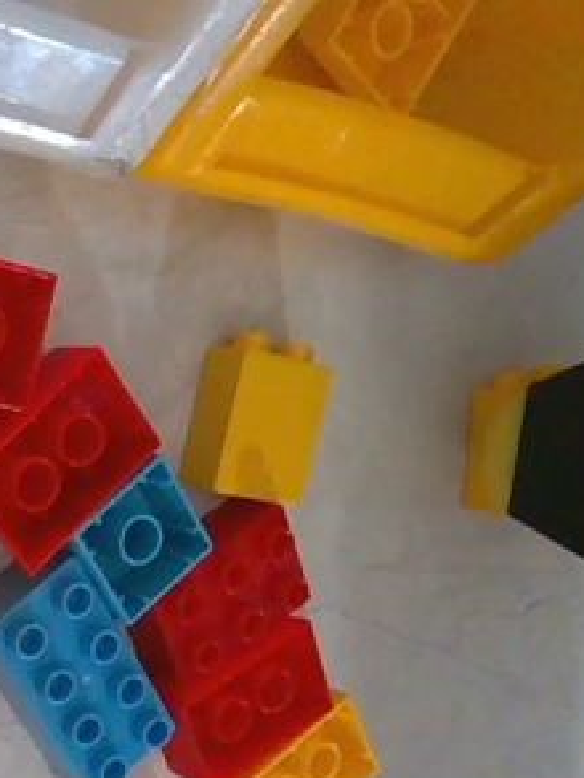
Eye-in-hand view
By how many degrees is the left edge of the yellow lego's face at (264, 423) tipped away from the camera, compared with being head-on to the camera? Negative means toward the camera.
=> -41
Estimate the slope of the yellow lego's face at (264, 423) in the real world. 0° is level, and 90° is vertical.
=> 2 degrees
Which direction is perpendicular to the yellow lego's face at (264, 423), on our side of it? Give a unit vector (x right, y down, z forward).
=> [0.68, 0.05, -0.73]
